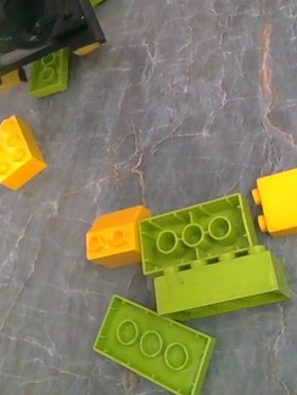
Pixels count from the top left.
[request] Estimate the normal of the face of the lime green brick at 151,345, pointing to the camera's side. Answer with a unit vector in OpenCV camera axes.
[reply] [-0.44, -0.30, -0.85]
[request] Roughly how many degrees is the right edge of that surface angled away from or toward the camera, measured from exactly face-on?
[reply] toward by 26°
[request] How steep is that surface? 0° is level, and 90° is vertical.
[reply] 1°
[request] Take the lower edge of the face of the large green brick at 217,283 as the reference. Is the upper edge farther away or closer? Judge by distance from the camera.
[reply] farther away
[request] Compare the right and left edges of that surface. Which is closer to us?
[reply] right
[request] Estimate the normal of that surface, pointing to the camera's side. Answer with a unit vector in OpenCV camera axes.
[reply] [-0.42, -0.29, -0.86]
